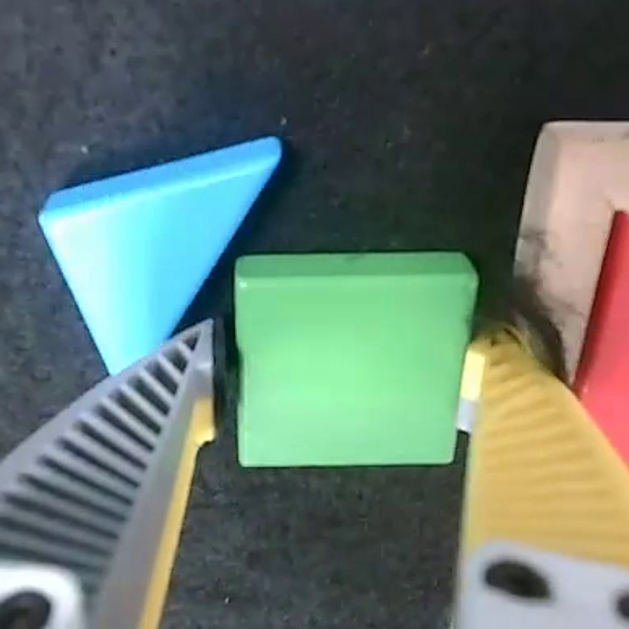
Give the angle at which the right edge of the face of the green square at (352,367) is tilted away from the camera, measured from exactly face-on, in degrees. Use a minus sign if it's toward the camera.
8
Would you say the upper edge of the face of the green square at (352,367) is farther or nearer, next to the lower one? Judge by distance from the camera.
nearer
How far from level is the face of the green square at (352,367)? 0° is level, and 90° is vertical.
3°
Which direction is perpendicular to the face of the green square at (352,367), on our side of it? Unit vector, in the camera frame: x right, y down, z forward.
(0.07, 0.54, -0.84)
